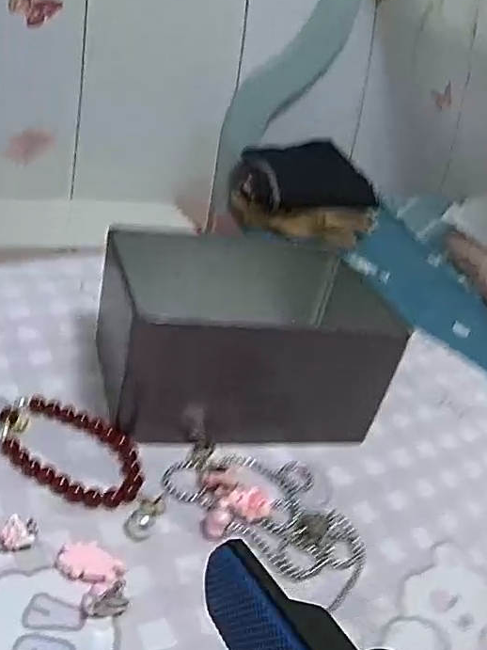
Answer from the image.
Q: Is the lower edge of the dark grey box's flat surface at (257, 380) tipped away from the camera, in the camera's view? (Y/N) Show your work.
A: Normal (right, down, forward): [0.30, 0.54, -0.79]
Result: Y
